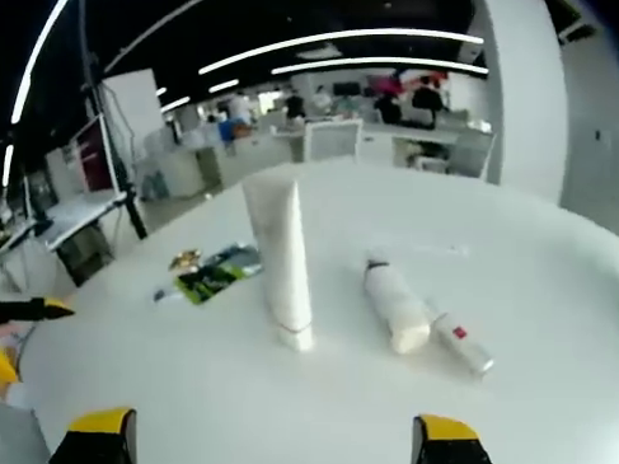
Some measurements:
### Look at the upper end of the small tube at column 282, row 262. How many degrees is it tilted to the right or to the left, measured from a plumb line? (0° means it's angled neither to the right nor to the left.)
0 degrees

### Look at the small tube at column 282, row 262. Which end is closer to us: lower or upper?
The upper end

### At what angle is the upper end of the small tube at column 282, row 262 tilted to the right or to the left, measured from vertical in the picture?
To the left by 10 degrees

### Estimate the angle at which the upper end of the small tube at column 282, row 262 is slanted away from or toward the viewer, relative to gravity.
Away from the viewer by 2 degrees

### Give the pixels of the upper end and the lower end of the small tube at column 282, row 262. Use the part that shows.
column 265, row 173 and column 297, row 351

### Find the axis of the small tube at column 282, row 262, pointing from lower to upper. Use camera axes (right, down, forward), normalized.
[-0.11, -0.91, -0.39]

